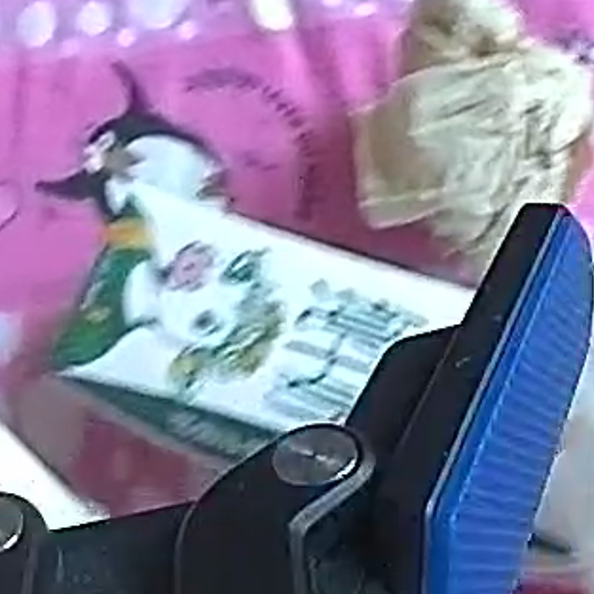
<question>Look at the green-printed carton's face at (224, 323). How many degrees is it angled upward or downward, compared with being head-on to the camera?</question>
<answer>26° up</answer>
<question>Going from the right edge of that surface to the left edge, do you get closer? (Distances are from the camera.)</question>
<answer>no</answer>
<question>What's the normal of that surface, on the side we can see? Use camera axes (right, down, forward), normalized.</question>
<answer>[-0.22, -0.44, -0.87]</answer>
